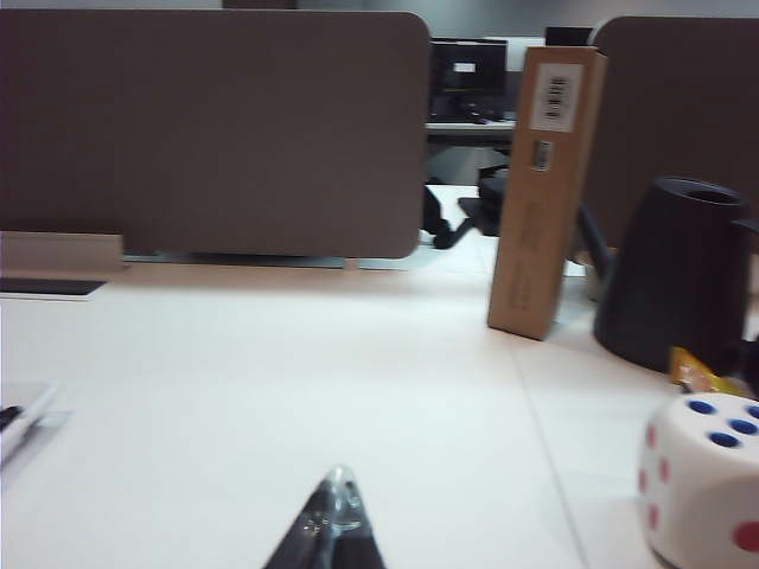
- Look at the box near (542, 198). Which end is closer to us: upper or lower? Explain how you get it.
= Ends: upper (566, 46); lower (520, 336)
Axis, lower to upper (right, down, forward): (0.04, -0.93, -0.37)
Result: The upper end
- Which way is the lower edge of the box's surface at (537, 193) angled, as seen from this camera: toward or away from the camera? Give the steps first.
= Normal (right, down, forward): (-0.51, 0.29, -0.81)
Result: Away from the camera
